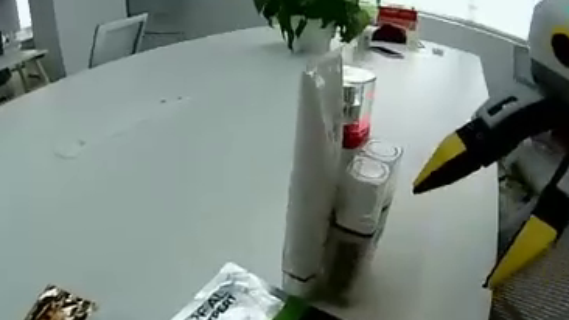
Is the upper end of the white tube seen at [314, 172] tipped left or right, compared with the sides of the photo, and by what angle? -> 7° right.
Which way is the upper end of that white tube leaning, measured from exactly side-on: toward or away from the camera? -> Toward the camera.
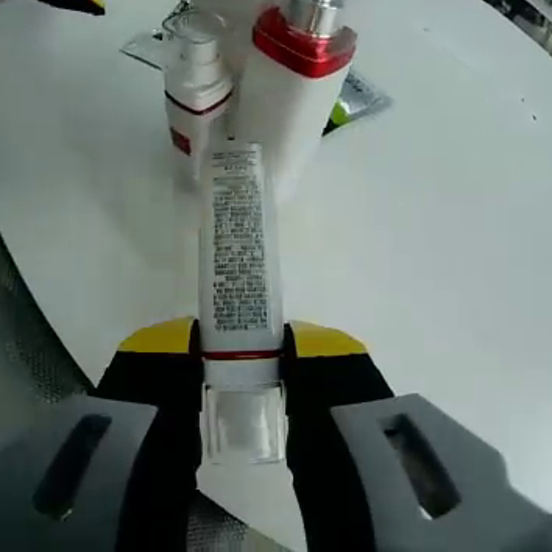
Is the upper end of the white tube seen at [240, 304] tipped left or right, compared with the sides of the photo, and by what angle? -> 2° left.
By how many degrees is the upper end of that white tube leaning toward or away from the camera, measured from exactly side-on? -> 7° away from the camera.
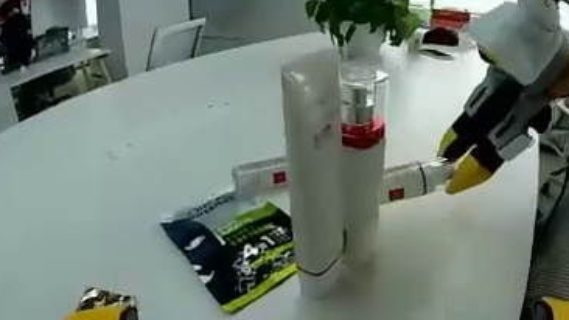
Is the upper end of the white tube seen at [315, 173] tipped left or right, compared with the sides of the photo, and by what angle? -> 2° left.
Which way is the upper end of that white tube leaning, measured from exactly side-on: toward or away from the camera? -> Toward the camera.
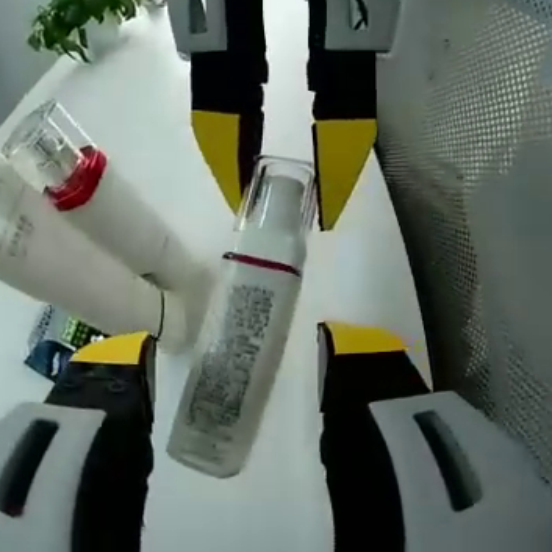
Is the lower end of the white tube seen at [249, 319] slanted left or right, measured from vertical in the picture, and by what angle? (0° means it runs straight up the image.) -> 16° left.
